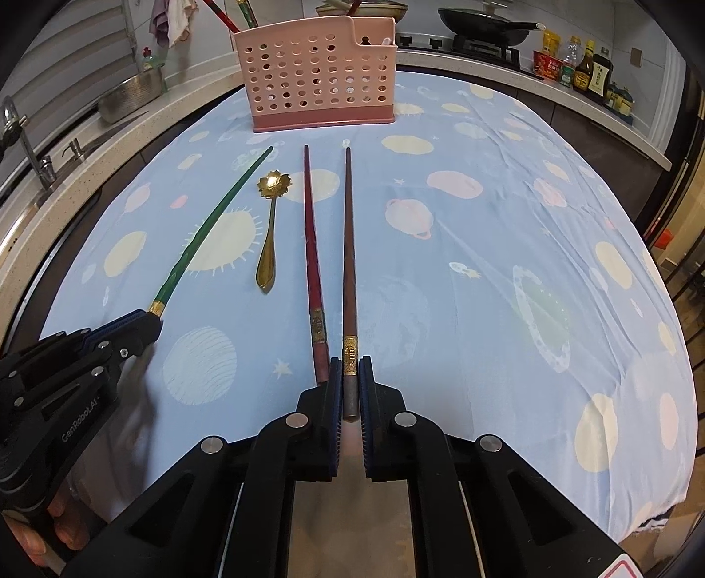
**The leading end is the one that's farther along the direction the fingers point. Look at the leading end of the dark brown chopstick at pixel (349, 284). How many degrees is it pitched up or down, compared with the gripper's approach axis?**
up by 41°

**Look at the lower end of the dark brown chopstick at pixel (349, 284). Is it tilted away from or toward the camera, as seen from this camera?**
toward

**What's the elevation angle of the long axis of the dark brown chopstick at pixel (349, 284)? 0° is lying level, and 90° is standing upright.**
1°

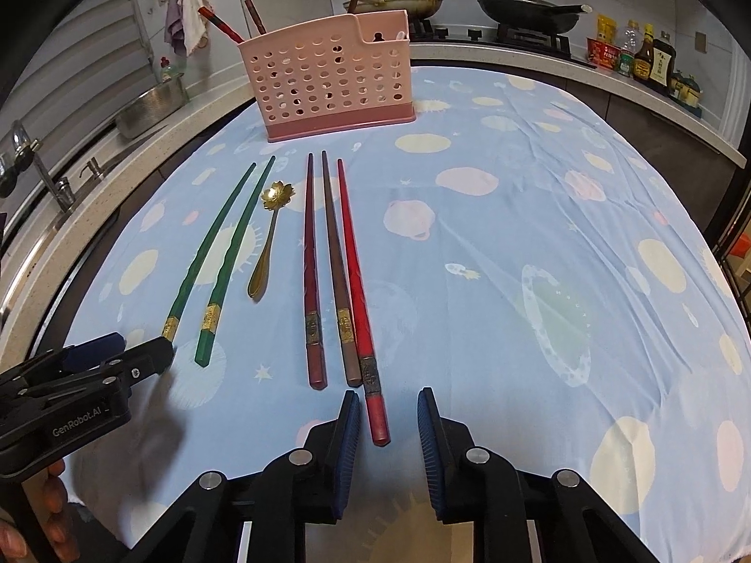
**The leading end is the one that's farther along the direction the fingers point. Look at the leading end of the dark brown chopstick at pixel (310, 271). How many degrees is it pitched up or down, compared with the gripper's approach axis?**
up by 42°

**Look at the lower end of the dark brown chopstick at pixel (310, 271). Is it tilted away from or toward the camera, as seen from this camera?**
toward

